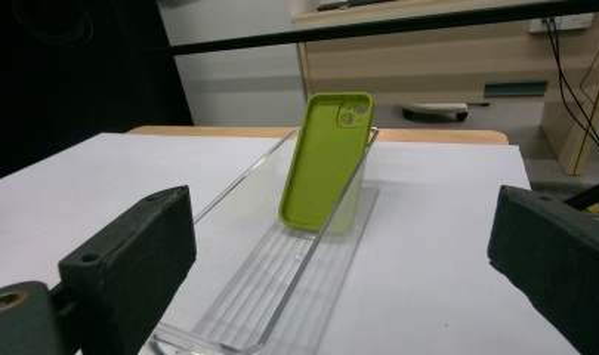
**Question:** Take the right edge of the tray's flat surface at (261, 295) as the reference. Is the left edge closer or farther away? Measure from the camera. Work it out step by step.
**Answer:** Normal (right, down, forward): x=-0.16, y=-0.86, z=-0.48
Result: farther away

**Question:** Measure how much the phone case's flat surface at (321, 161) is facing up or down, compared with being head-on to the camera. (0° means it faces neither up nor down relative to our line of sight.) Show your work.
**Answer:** Normal (right, down, forward): x=-0.34, y=-0.36, z=-0.87
Result: 25 degrees up

